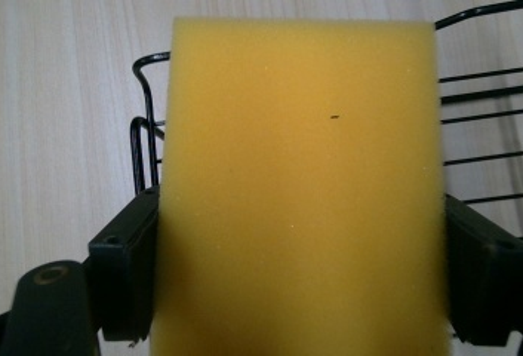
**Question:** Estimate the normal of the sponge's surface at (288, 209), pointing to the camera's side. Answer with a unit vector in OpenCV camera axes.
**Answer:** [0.02, -0.04, -1.00]

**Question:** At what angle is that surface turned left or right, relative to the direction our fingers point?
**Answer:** Right by 1 deg

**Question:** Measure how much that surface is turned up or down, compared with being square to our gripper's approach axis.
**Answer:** Up by 20 deg

